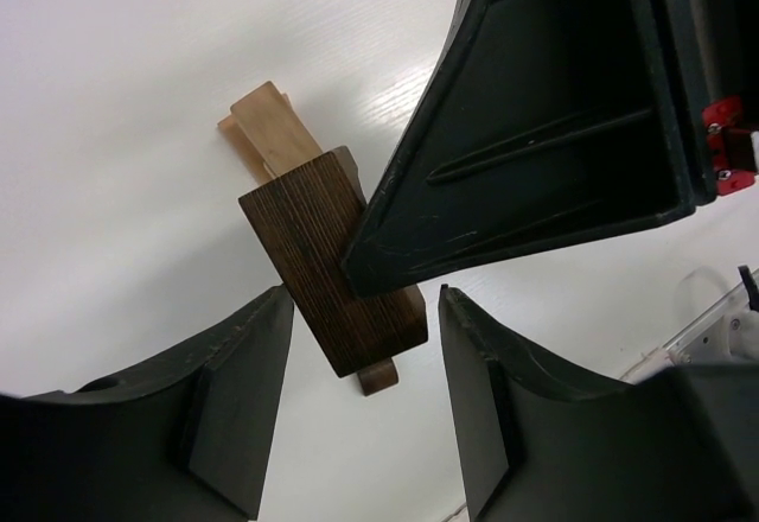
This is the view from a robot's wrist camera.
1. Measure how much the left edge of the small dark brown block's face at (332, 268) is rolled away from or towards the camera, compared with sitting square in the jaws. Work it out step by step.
Normal (right, down, forward): x=-0.02, y=0.25, z=-0.97
Line between the fingertips: x=1.00, y=-0.01, z=-0.01
Result: Away by 1 degree.
